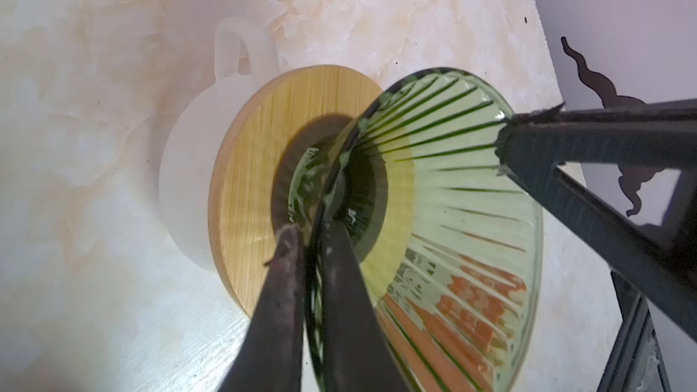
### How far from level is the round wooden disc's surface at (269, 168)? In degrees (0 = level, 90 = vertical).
1 degree.

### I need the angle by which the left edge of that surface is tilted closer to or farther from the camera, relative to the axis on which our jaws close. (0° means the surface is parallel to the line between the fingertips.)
Closer to the camera by 34 degrees.

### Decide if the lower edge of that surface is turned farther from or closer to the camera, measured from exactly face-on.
Farther from the camera.

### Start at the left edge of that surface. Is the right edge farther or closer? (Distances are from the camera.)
Farther.

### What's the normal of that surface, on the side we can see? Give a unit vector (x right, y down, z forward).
x=0.65, y=0.17, z=-0.74

